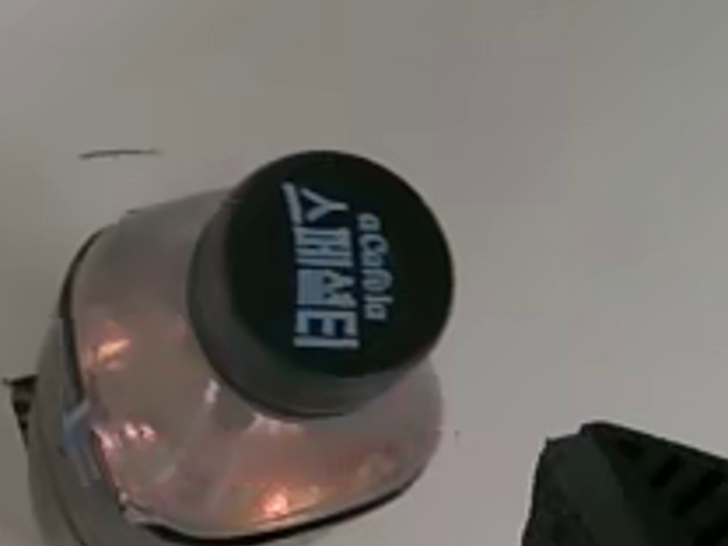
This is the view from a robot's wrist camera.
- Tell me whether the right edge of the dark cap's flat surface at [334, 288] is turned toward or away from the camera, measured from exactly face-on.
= away from the camera
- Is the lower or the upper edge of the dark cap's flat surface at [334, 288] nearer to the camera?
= the lower edge
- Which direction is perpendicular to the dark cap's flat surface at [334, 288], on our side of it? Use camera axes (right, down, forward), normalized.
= [0.27, -0.37, -0.89]
